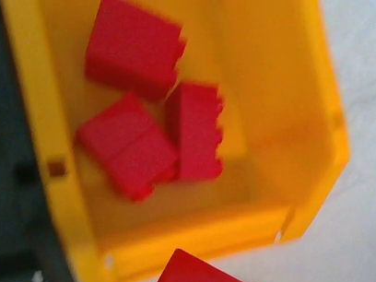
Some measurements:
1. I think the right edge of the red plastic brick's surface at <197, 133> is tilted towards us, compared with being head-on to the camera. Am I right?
No.
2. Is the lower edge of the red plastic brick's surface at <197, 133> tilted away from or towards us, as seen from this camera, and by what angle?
Towards by 11°.
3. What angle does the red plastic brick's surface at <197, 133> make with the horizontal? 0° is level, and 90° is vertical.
2°.
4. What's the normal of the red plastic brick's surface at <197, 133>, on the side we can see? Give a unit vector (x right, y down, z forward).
x=0.30, y=-0.16, z=-0.94
